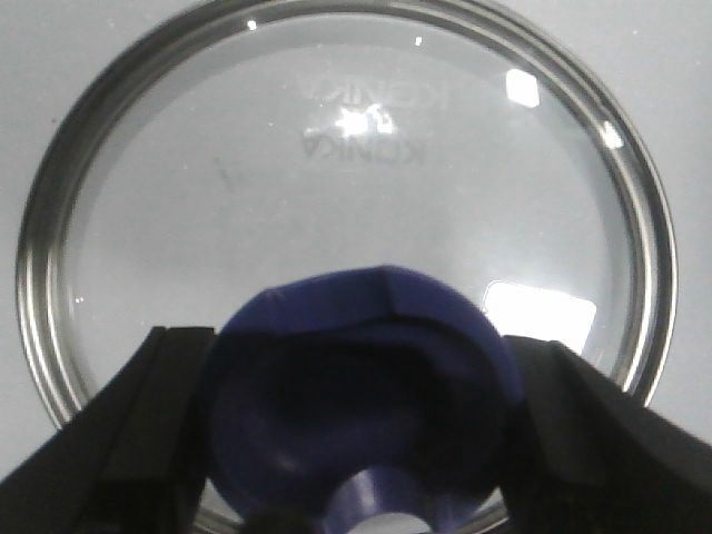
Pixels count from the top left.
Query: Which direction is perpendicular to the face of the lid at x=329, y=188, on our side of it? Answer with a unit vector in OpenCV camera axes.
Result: x=0.02, y=0.27, z=-0.96
